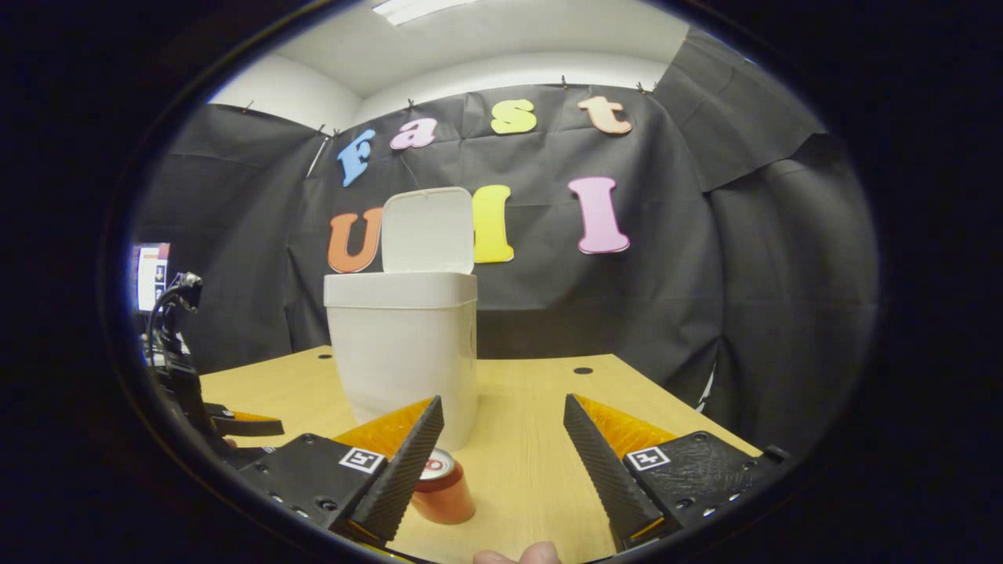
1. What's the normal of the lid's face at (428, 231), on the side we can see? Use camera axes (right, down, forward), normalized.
(-0.08, 0.11, -0.99)
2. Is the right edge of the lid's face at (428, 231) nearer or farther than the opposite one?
Nearer
